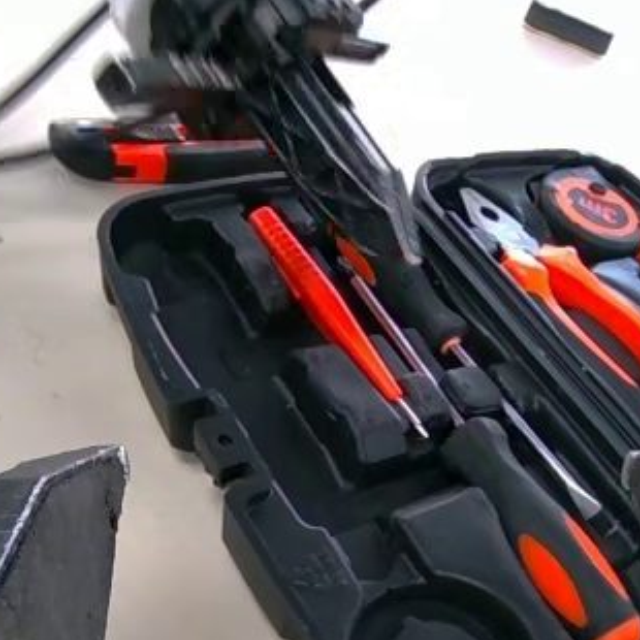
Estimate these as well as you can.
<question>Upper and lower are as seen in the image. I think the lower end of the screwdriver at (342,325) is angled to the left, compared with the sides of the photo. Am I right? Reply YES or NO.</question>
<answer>NO</answer>
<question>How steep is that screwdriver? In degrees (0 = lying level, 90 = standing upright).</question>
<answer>3°</answer>
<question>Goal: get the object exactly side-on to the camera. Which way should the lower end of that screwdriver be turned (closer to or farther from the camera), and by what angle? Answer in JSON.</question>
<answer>{"turn": "farther", "degrees": 32}</answer>
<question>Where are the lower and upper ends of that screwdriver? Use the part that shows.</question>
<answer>(426,438) and (254,210)</answer>
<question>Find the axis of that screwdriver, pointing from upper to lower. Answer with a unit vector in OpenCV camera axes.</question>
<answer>(0.51, 0.68, -0.53)</answer>
